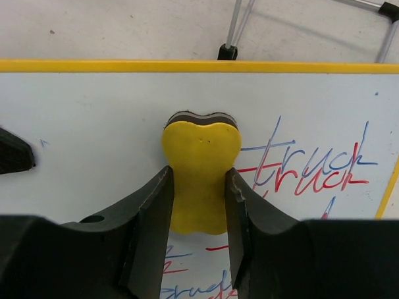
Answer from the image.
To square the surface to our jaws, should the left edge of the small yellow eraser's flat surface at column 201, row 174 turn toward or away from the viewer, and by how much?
Turn it away from the viewer by 1°

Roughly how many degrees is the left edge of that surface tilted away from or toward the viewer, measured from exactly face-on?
Away from the viewer by 2°

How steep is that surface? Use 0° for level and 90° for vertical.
31°

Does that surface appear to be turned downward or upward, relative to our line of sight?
Downward

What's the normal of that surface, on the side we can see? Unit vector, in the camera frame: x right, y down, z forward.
(-0.03, 0.43, -0.90)

